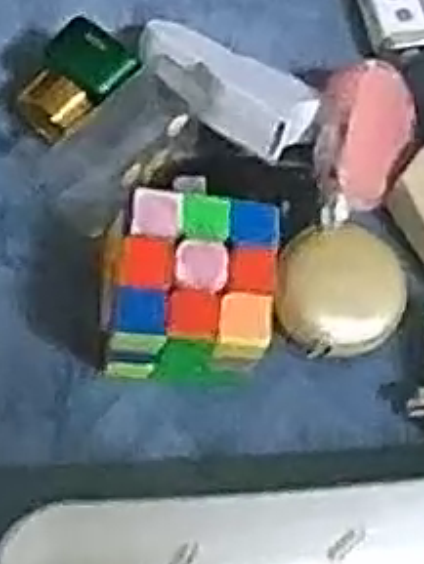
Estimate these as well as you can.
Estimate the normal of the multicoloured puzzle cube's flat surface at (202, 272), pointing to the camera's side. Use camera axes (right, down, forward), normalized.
x=0.21, y=-0.34, z=-0.92
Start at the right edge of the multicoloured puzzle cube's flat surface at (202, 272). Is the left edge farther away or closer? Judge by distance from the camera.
Closer
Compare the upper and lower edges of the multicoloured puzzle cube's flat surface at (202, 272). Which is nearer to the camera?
Lower
